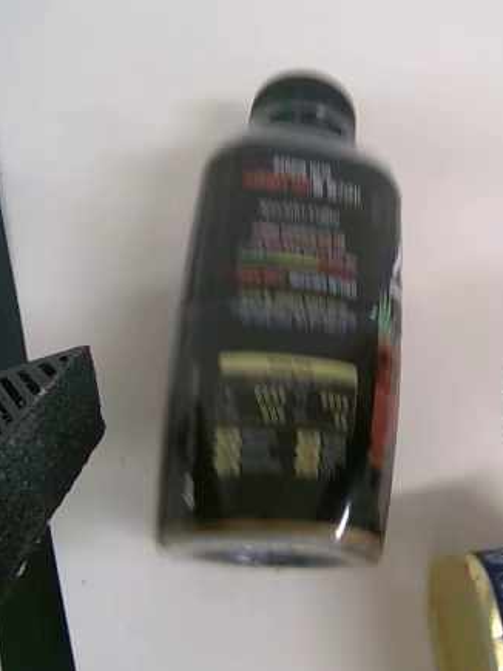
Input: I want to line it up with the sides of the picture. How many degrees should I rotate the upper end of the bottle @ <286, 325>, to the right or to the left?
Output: Turn it to the left by 4 degrees
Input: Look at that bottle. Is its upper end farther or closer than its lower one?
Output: Farther
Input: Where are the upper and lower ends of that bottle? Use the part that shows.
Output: <302, 73> and <271, 565>
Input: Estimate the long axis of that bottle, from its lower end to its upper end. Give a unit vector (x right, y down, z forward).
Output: x=0.08, y=-0.90, z=0.43
